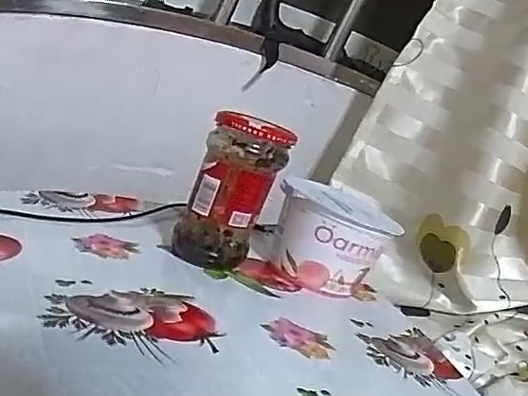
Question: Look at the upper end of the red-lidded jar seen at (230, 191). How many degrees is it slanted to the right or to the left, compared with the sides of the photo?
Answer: To the right by 22°.

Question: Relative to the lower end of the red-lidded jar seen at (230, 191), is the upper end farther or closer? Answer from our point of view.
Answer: Closer.

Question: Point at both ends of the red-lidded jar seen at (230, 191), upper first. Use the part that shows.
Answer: (262, 119) and (201, 266)

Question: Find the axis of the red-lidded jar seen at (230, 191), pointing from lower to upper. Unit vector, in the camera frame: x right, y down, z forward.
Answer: (0.37, -0.90, -0.22)

